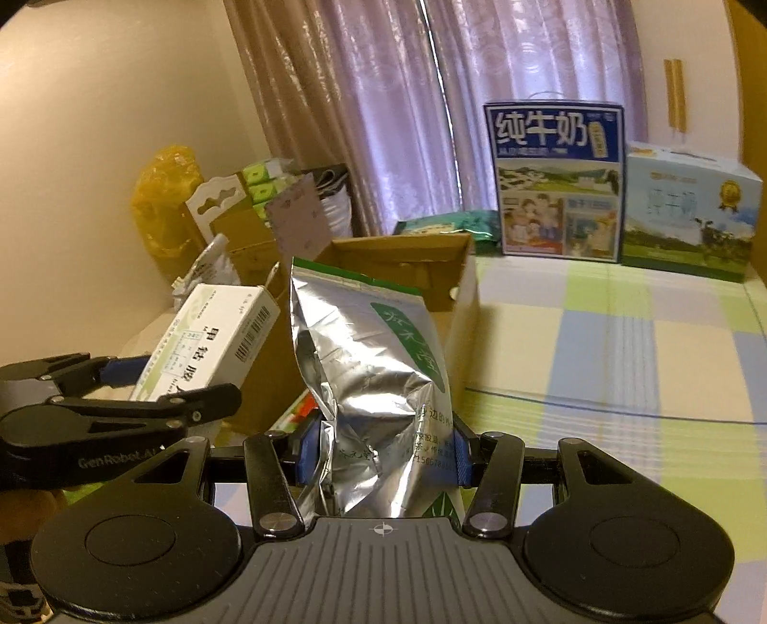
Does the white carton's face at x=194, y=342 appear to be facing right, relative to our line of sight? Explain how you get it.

Normal (right, down, forward): x=-0.24, y=-0.61, z=-0.75
Result: nope

